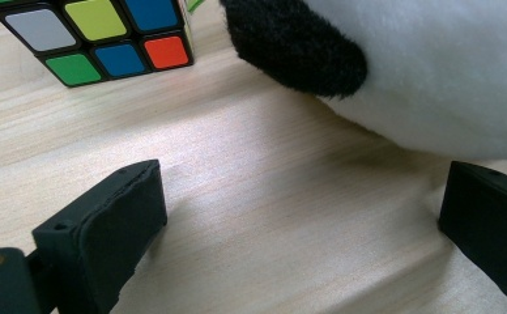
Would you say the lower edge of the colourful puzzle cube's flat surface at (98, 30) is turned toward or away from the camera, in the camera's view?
Away from the camera
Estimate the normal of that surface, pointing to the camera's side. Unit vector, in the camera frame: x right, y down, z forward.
[0.19, 0.87, -0.45]
